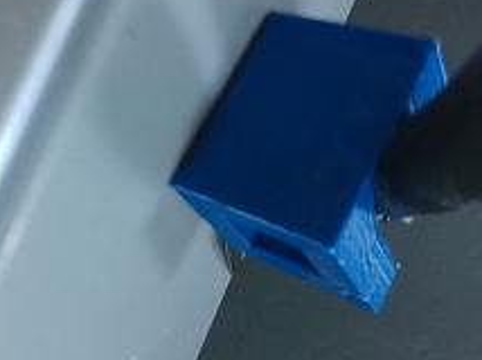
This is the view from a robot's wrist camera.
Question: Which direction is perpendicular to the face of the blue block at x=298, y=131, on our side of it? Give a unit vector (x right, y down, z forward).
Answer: (-0.29, -0.39, -0.87)

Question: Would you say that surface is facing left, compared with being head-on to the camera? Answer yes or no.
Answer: Yes

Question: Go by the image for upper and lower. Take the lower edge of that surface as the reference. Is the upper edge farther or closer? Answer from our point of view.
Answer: Farther

